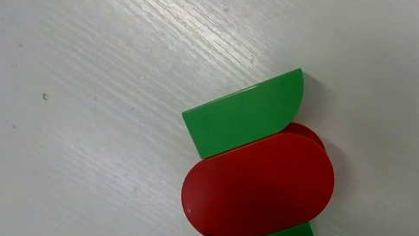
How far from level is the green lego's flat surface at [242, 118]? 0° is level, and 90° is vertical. 5°
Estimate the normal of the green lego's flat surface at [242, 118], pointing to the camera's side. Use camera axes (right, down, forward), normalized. (-0.20, 0.03, -0.98)
